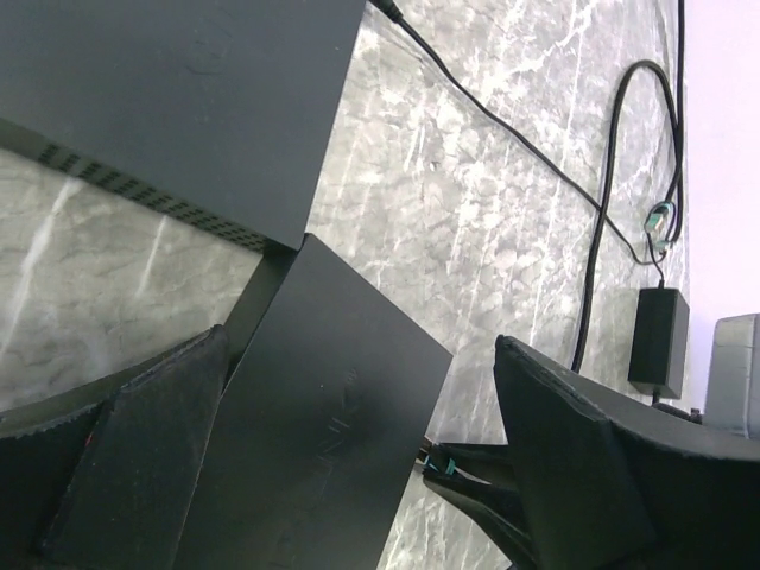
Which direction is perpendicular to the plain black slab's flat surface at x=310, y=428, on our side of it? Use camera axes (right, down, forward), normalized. (0.70, 0.00, -0.71)
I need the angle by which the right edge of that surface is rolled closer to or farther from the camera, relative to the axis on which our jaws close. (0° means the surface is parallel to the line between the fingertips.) Farther by 45°
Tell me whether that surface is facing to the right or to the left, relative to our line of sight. Right
